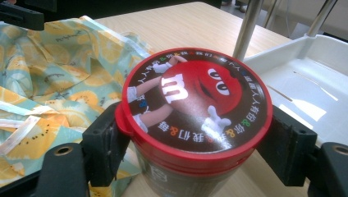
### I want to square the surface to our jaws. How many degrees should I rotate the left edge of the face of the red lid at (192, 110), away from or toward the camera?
Turn it away from the camera by 2 deg.

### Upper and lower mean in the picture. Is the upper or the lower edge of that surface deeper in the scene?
The upper edge.

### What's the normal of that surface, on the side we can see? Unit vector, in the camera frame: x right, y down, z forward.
(0.04, -0.62, -0.78)

